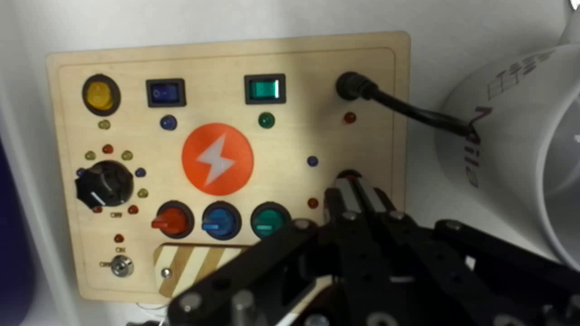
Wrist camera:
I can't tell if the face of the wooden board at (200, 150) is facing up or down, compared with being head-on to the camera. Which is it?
Down.
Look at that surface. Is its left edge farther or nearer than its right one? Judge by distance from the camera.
Farther.
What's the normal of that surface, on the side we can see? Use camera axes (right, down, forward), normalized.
[-0.15, 0.19, -0.97]
